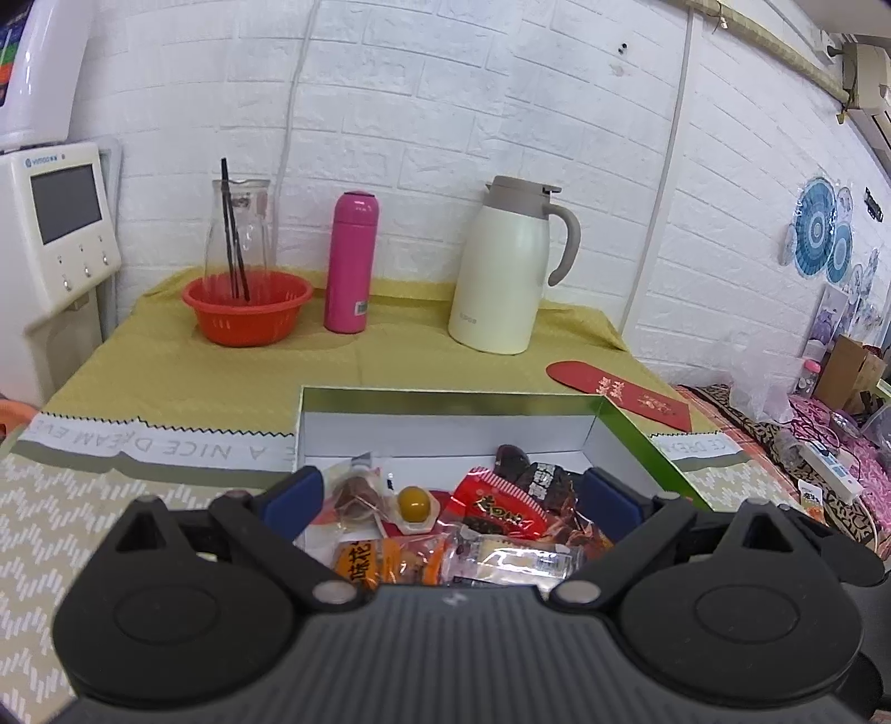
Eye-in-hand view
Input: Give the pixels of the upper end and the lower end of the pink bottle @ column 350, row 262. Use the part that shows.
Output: column 357, row 191 and column 345, row 333
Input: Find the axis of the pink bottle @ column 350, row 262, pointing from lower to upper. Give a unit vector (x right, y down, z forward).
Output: (0.13, -0.92, -0.38)
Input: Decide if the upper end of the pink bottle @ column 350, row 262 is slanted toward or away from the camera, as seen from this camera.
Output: Toward.
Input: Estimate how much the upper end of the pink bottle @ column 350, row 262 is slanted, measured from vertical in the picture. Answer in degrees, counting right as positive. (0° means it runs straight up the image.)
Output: 5
